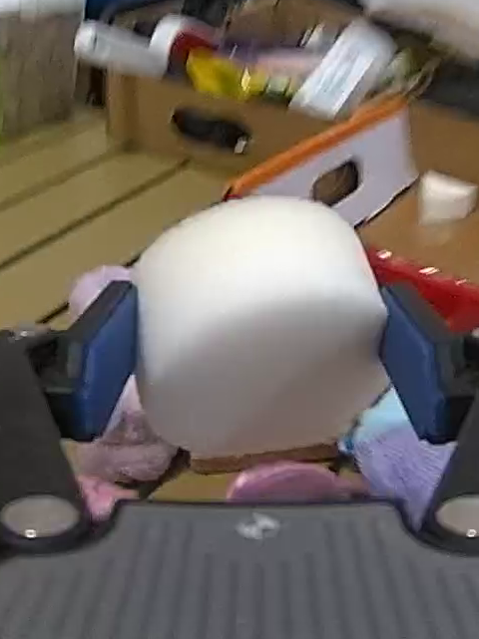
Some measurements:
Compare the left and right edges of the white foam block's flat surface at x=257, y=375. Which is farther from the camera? Right
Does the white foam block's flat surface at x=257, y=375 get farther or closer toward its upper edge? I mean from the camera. Closer
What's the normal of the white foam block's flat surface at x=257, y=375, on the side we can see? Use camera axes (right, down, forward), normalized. [0.14, 0.67, -0.73]
